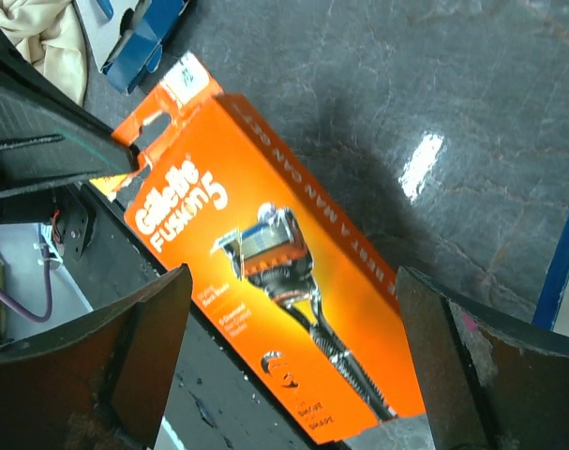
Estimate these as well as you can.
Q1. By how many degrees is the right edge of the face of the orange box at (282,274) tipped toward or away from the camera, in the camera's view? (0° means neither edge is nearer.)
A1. 25° toward the camera

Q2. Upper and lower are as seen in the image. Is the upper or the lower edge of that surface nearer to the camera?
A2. The upper edge

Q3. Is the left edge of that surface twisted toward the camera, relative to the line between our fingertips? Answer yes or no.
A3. No

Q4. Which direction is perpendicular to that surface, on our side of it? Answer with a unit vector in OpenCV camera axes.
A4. [-0.37, 0.32, -0.87]

